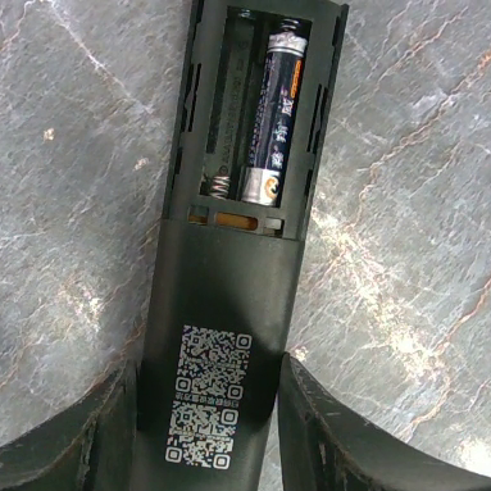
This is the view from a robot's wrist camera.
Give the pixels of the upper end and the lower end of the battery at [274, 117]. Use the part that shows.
[292, 19] and [258, 204]
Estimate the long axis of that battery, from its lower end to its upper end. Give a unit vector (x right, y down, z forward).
[0.18, -0.98, -0.02]
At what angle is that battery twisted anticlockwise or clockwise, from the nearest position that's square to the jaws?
clockwise by 14°
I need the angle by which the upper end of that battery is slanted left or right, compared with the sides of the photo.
right by 11°
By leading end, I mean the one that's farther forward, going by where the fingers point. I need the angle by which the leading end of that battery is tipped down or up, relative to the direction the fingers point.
up by 49°
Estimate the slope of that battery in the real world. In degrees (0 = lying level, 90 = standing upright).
2°
